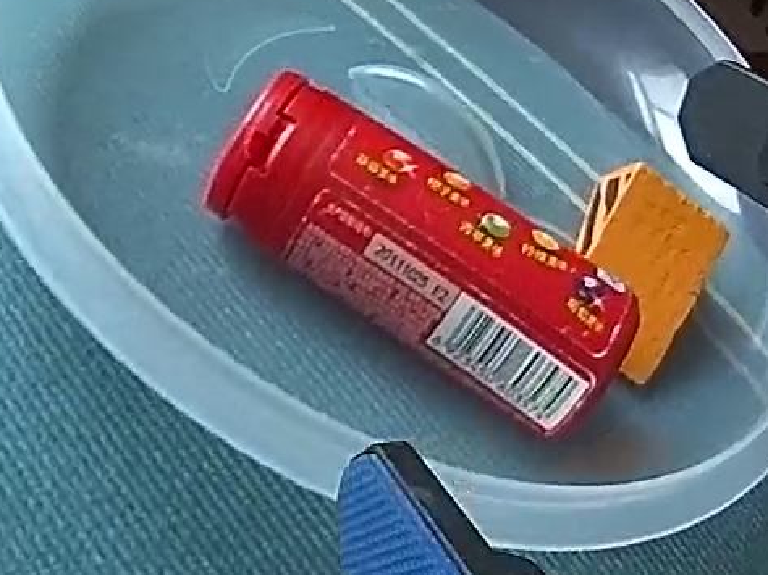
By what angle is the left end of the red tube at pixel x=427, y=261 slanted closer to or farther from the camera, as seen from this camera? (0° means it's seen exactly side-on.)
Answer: 1° closer
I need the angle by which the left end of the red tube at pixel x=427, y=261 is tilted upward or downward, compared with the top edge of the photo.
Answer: 35° up
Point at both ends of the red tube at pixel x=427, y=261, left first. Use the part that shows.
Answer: x=232, y=131 and x=616, y=395
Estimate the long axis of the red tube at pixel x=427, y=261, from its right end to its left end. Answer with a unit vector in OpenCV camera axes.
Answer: (-0.83, -0.56, 0.01)
